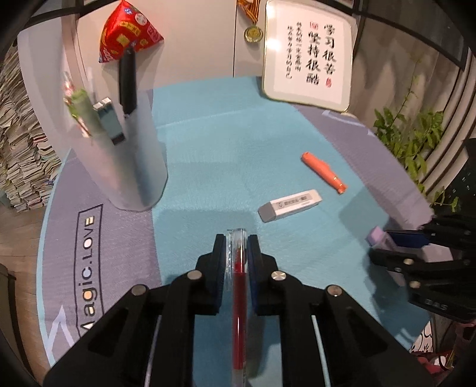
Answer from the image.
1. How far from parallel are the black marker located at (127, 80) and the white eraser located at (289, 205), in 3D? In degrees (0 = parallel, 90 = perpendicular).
78°.
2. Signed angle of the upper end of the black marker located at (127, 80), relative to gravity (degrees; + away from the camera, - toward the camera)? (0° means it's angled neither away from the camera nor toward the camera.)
9
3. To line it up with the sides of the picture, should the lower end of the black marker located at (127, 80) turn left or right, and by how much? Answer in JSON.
{"turn": "none", "degrees": 0}
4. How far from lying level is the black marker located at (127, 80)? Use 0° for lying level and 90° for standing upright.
74°.
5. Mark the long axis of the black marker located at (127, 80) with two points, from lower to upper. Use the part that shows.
(128, 115) and (129, 47)
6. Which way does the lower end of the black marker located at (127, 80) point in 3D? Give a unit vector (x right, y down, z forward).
[-0.14, 0.77, 0.63]
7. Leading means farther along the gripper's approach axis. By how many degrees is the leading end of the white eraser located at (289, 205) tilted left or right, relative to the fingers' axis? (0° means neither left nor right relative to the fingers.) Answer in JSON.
{"direction": "right", "degrees": 73}
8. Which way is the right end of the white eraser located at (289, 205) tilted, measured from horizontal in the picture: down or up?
Up.
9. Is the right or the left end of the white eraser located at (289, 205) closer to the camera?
The left end.
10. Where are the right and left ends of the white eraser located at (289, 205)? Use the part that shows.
(320, 193) and (259, 216)
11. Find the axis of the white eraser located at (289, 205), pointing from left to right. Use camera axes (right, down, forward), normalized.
[0.93, -0.28, 0.23]
